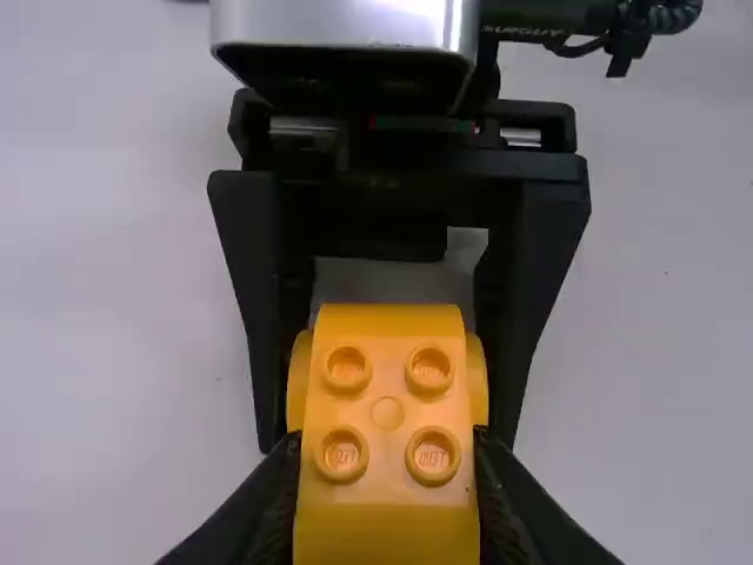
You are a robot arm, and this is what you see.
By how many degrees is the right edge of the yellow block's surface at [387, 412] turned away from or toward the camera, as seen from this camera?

0 deg.

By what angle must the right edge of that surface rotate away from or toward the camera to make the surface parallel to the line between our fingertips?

0 deg.

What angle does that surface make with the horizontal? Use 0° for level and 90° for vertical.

5 deg.

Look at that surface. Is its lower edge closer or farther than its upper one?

Closer.

